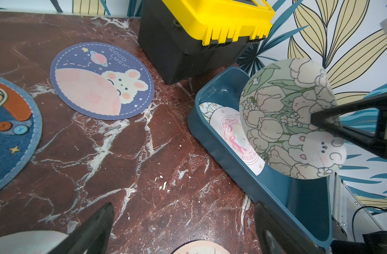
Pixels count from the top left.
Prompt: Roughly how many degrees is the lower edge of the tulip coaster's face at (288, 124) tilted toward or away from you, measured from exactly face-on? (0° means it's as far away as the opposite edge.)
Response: 13° away.

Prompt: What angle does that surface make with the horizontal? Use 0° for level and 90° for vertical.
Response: 85°.

